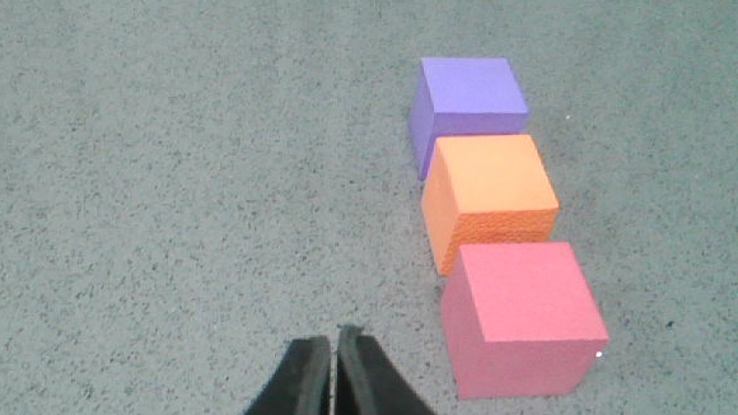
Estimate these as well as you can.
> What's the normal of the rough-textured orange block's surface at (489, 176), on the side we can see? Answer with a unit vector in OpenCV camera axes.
(0.09, -0.68, -0.73)
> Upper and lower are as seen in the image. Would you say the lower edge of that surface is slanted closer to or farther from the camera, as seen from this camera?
Closer to the camera.
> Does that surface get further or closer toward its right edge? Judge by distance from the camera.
Further.
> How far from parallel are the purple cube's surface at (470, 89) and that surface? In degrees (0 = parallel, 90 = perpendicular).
0°.
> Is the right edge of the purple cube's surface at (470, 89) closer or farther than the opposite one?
Farther.
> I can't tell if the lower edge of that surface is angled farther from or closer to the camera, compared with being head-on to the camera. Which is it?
Closer to the camera.
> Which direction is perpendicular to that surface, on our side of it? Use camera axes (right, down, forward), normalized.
(0.09, -0.69, -0.72)
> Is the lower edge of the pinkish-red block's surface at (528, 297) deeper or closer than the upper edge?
Closer.
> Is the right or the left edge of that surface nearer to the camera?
The left edge.
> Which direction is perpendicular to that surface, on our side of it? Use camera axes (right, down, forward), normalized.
(0.08, -0.69, -0.72)
